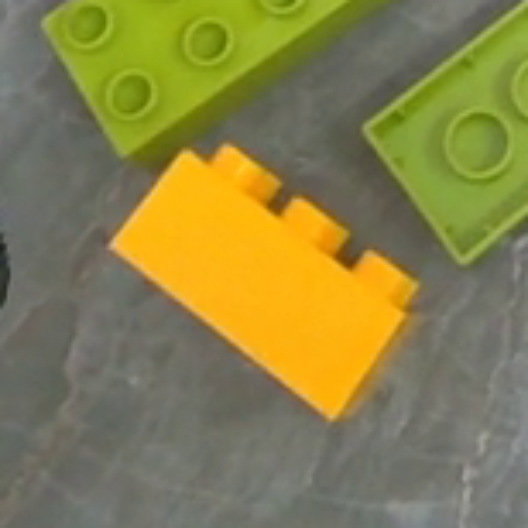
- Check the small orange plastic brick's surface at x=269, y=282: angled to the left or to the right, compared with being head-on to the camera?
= to the left
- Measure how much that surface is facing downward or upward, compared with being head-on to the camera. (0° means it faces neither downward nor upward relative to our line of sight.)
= 1° upward
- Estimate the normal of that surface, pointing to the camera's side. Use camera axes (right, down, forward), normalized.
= x=-0.21, y=-0.03, z=-0.98
